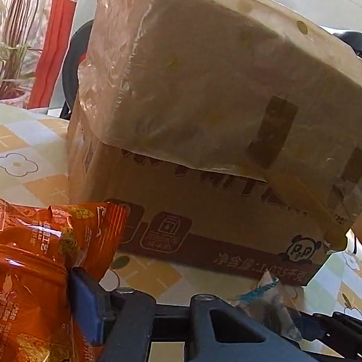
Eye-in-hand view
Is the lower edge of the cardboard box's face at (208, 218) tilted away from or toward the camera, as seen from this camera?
Away from the camera.
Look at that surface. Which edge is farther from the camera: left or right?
The right edge.
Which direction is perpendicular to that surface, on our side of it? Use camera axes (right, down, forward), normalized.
(0.22, 0.56, -0.80)
